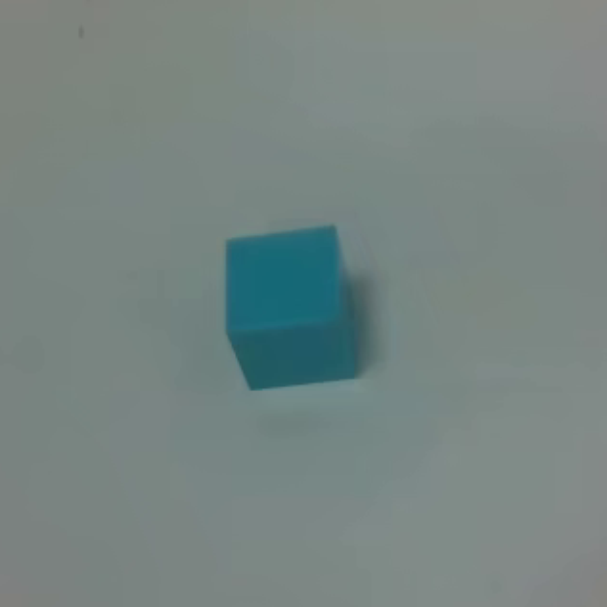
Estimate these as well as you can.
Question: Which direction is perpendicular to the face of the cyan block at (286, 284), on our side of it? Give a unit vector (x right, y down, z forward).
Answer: (-0.16, -0.58, -0.80)

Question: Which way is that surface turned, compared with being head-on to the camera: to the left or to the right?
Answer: to the left

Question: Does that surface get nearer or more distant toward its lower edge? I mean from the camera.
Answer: nearer

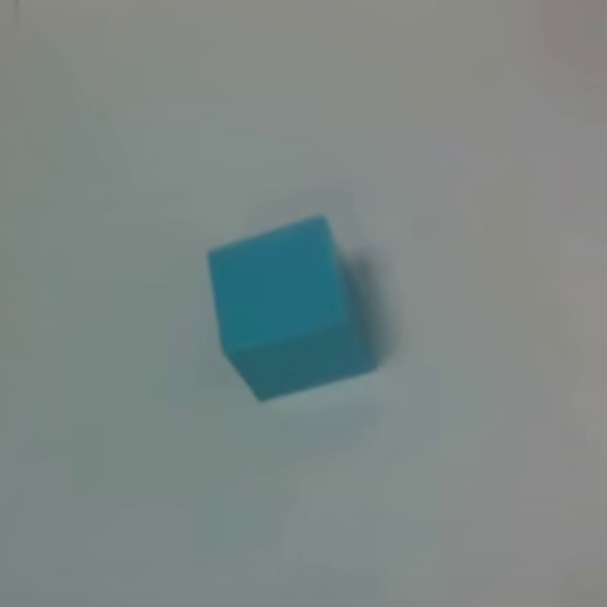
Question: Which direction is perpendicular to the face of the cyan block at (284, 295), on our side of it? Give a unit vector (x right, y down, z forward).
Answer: (-0.25, -0.52, -0.82)

